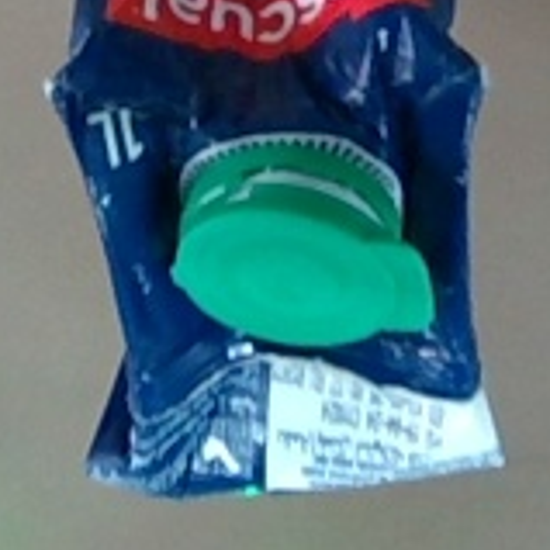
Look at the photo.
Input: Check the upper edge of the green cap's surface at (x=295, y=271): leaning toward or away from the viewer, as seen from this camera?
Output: Toward the viewer
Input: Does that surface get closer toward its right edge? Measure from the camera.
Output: Yes
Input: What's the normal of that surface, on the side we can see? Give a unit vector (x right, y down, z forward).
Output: x=-0.16, y=0.81, z=-0.56
